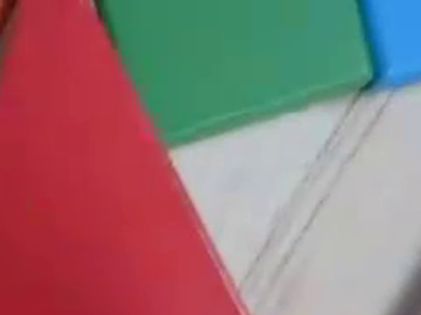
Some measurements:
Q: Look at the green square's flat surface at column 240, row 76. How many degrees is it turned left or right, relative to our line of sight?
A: 4 degrees right
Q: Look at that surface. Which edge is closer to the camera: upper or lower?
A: lower
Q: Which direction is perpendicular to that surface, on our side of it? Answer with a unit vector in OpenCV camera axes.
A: (0.03, -0.13, -0.99)
